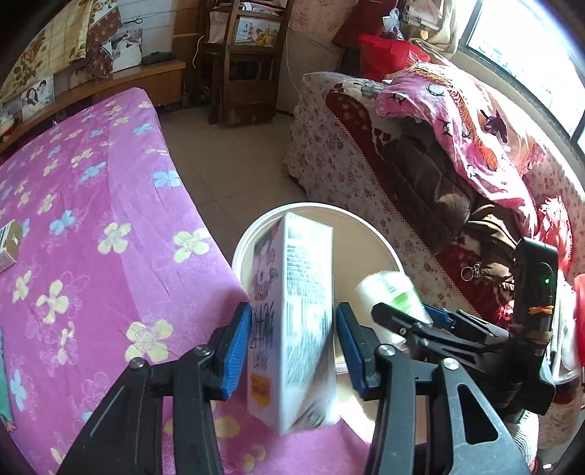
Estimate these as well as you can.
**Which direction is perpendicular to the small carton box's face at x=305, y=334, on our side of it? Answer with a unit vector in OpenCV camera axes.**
[0.34, -0.43, -0.84]

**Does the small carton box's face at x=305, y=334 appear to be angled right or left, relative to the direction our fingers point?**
right

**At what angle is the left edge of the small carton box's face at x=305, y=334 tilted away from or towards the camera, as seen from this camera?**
23 degrees towards the camera

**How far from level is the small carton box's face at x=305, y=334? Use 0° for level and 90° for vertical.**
12 degrees

